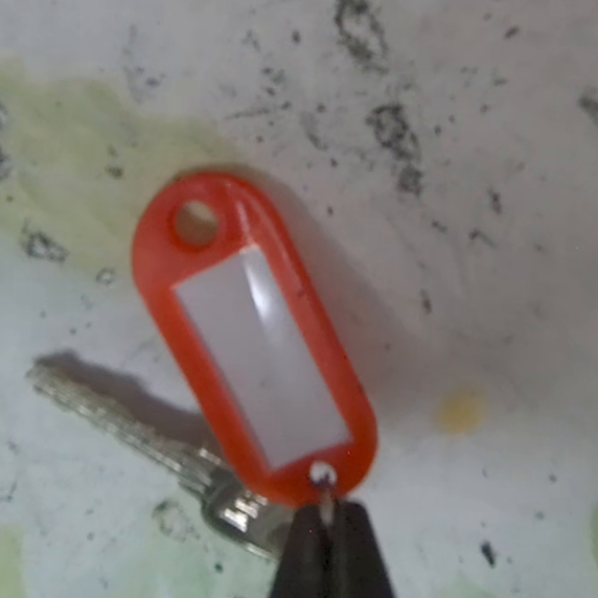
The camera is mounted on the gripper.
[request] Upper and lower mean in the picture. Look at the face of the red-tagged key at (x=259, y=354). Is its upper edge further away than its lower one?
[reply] No.
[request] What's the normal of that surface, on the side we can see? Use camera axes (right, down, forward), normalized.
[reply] (-0.05, 0.47, -0.88)
